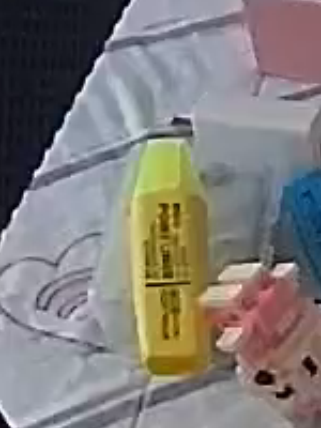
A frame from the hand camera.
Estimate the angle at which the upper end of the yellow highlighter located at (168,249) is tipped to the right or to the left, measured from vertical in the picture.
3° to the left
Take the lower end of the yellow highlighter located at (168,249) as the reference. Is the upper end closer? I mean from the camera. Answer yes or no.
no
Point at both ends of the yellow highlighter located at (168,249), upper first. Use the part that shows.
(165,121) and (176,377)
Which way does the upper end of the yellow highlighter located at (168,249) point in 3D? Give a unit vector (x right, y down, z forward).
(0.02, -0.73, 0.68)
